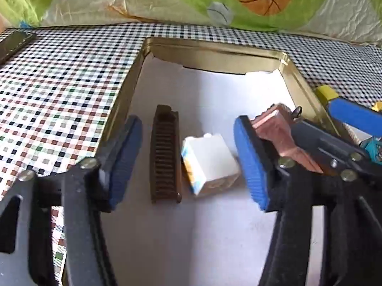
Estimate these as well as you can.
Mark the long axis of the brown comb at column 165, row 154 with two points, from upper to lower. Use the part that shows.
column 165, row 104 and column 165, row 203

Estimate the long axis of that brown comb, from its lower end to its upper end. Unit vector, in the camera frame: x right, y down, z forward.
[-0.08, -0.79, 0.60]

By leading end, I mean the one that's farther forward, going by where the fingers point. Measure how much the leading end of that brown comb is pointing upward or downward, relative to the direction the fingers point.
17° up

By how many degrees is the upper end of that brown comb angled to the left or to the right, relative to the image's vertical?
0°

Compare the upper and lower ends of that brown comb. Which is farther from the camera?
Upper

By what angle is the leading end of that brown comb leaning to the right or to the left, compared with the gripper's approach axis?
3° left

